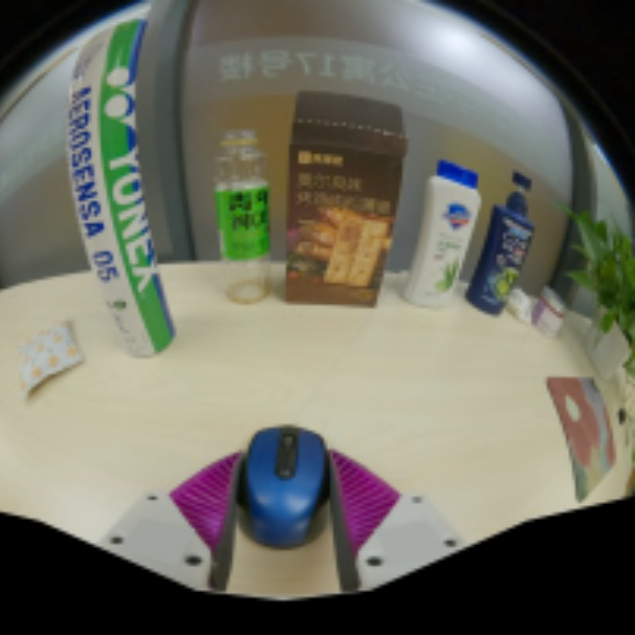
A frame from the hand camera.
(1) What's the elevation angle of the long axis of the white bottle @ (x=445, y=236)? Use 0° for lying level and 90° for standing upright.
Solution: 88°
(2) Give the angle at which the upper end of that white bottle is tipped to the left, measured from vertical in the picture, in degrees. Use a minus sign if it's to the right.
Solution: -15
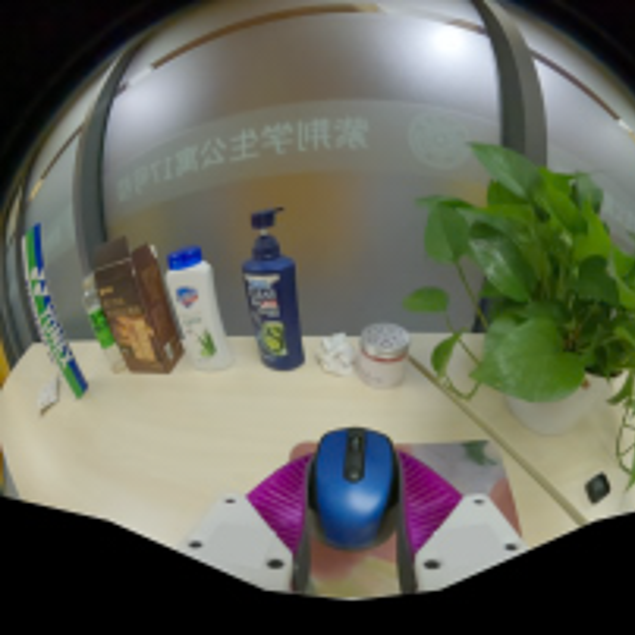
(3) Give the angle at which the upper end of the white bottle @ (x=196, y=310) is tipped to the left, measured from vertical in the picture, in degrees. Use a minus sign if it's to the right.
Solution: 14
